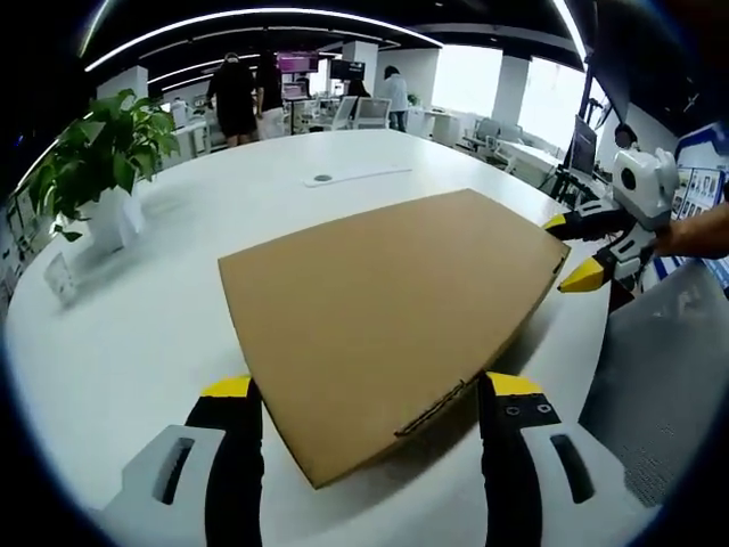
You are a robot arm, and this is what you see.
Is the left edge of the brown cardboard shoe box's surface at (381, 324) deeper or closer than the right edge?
Closer
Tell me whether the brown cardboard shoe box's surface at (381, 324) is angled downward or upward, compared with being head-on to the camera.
Up
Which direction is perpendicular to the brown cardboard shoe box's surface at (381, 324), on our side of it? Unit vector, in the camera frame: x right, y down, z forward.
x=0.07, y=-0.72, z=-0.69
